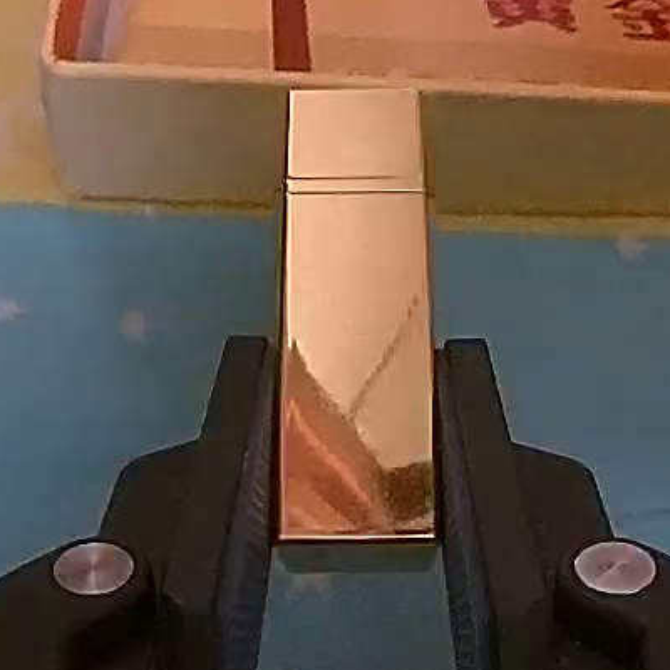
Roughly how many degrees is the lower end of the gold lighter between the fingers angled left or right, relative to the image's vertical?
1 deg right
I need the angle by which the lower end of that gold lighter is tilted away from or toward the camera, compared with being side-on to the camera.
21 deg toward the camera
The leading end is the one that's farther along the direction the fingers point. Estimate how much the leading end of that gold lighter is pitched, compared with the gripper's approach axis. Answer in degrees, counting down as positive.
-43
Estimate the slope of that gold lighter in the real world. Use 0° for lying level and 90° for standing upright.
9 deg
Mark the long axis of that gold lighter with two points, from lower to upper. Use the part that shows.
(357, 541) and (351, 89)
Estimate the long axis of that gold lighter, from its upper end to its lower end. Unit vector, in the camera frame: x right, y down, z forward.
(0.00, 0.95, -0.33)
